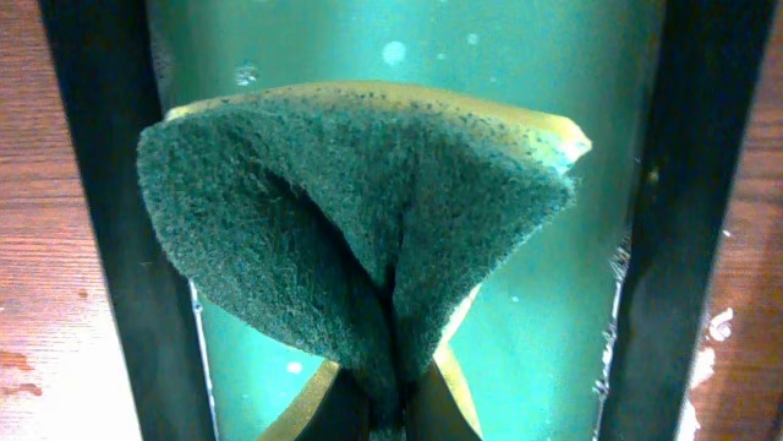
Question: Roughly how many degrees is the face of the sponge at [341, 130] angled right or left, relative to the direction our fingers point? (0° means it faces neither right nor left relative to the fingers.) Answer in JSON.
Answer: {"direction": "none", "degrees": 0}

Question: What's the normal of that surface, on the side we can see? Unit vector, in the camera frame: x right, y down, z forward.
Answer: (-0.01, 0.25, -0.97)

